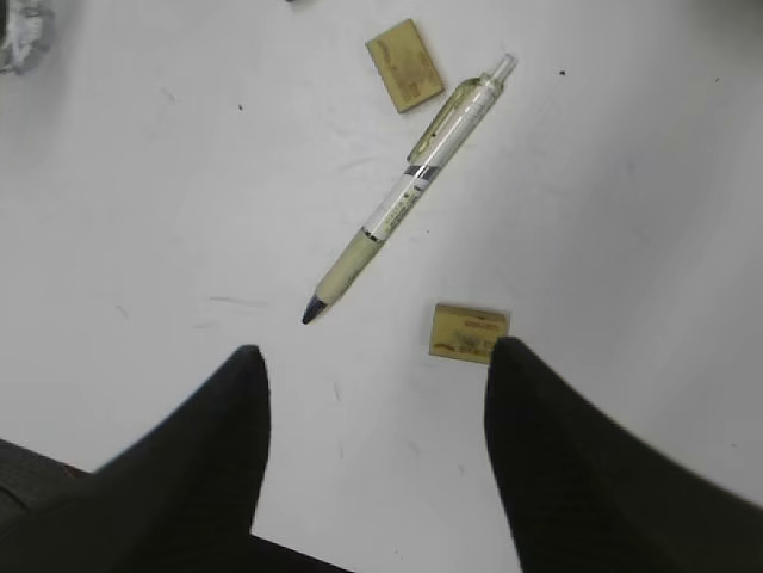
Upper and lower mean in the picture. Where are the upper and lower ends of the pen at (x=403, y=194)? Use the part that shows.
(x=508, y=53) and (x=306, y=325)

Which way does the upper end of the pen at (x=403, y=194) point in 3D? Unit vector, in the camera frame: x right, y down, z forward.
x=0.59, y=-0.77, z=-0.24

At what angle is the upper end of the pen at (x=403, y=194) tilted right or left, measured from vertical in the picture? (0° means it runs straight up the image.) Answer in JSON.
{"direction": "right", "degrees": 37}

